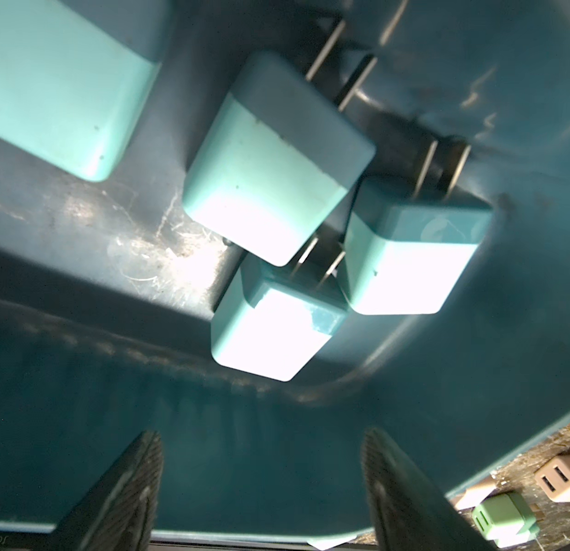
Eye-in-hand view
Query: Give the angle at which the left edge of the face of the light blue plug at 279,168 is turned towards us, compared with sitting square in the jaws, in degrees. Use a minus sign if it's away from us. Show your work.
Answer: Normal (right, down, forward): x=0.19, y=0.59, z=-0.78
Line between the fingertips: x=1.00, y=-0.01, z=0.08
Result: 7
